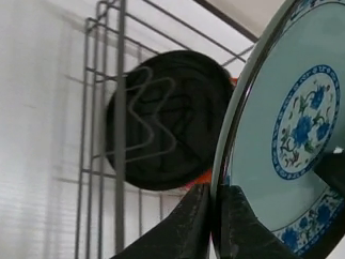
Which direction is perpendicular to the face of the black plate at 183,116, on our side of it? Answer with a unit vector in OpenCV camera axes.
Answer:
(-0.28, -0.34, -0.90)
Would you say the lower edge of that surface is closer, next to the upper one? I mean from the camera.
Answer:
yes
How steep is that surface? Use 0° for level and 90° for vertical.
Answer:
61°
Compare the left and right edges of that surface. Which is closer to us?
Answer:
right
